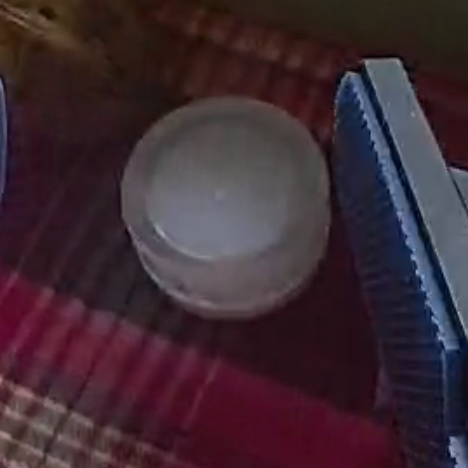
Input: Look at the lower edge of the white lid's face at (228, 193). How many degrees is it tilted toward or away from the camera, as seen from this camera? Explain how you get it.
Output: Normal (right, down, forward): x=-0.08, y=-0.30, z=-0.95
Result: toward the camera by 20 degrees
